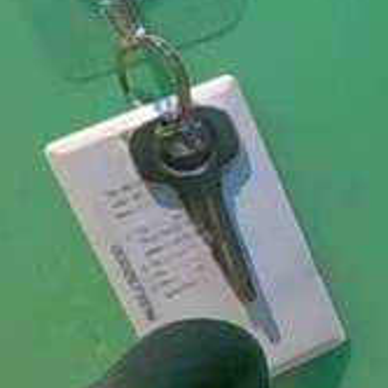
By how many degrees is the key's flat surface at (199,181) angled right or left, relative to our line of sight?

Right by 3 degrees

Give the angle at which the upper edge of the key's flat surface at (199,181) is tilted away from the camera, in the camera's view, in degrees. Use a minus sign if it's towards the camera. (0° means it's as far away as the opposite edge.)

-11

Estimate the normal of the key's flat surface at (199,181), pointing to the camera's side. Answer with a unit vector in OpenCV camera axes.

[0.05, 0.20, -0.98]

